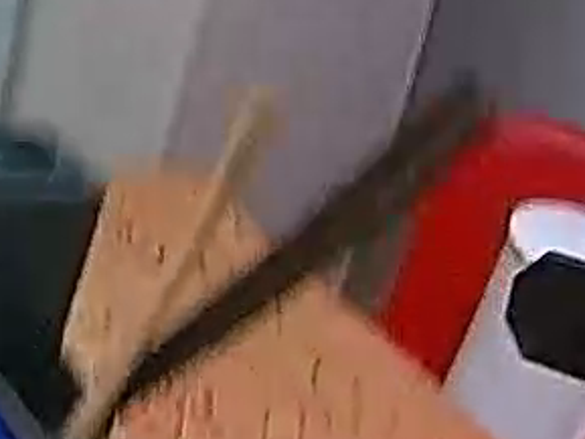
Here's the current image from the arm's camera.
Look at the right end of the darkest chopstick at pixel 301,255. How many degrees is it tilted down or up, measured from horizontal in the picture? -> up by 39 degrees
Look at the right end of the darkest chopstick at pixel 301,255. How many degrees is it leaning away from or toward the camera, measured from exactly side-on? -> toward by 5 degrees
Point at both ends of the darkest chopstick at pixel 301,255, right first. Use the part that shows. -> 485,96 and 105,400
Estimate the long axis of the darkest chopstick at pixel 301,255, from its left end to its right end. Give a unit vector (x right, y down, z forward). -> (0.80, -0.59, -0.08)
